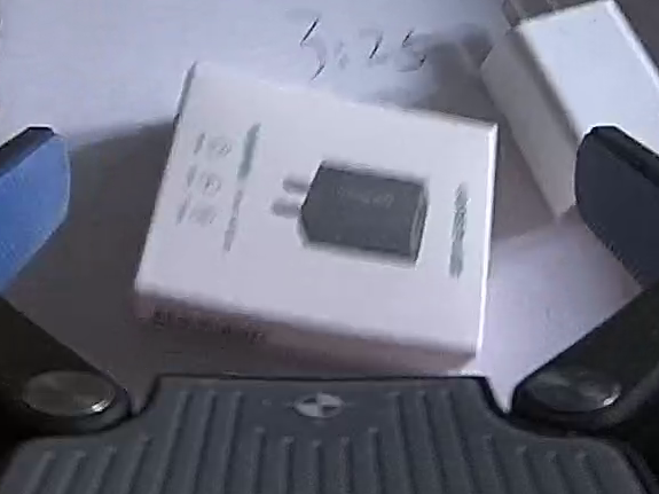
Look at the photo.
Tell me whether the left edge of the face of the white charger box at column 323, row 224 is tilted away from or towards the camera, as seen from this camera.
Towards the camera.
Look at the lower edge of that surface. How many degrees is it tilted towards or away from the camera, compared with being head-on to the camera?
Towards the camera by 21 degrees.
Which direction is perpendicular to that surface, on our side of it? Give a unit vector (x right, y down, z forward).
(0.18, -0.33, -0.93)
